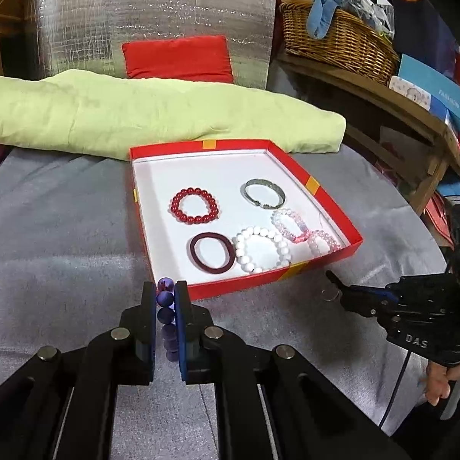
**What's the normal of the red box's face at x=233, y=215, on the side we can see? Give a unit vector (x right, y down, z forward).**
x=0.19, y=-0.70, z=-0.69

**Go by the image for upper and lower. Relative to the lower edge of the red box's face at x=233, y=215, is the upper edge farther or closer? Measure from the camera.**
farther

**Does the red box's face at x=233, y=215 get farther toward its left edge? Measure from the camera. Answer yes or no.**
no

